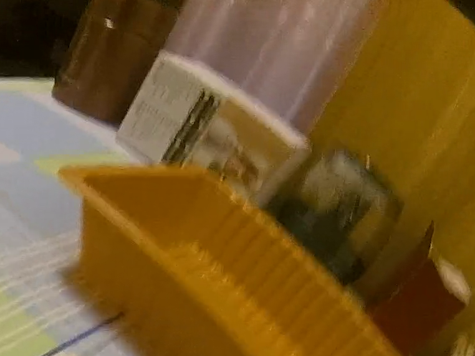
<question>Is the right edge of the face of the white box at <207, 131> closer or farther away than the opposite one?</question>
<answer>closer</answer>
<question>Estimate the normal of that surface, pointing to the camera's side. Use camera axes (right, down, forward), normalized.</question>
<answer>[-0.28, 0.03, -0.96]</answer>
